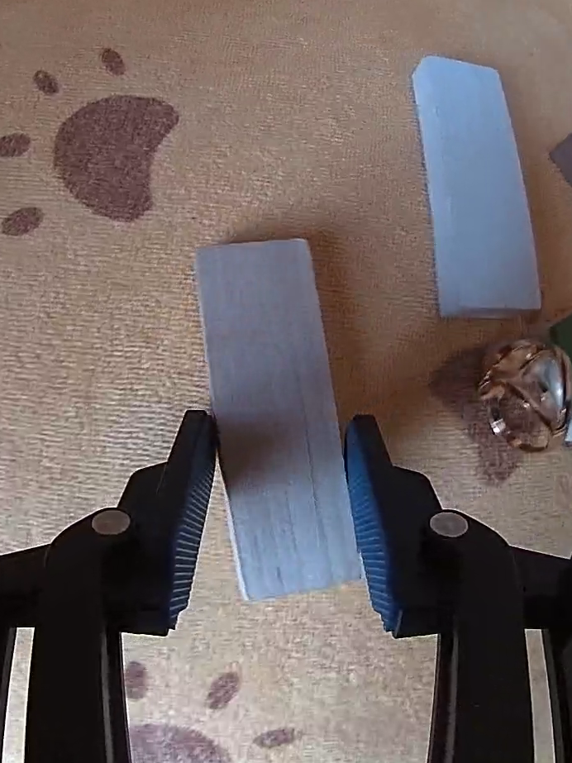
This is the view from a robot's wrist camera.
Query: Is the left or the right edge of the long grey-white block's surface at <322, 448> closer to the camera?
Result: The left edge.
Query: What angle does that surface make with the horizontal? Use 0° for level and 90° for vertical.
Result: 4 degrees.
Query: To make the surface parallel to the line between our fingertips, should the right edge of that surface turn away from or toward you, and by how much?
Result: Turn it toward me by 5 degrees.
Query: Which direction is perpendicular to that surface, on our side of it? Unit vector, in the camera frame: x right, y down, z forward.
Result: x=0.12, y=-0.10, z=-0.99
